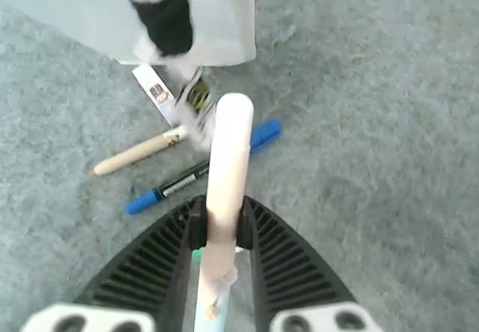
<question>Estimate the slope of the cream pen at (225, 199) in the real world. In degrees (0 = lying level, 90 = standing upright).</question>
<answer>34°.</answer>
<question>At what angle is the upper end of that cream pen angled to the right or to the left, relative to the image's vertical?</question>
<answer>To the right by 6°.</answer>
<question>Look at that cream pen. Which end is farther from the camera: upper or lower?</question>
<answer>The lower end.</answer>
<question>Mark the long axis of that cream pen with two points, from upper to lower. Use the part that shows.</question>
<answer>(235, 92) and (213, 318)</answer>
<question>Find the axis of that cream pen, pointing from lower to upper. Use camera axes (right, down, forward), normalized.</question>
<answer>x=0.10, y=-0.94, z=-0.32</answer>
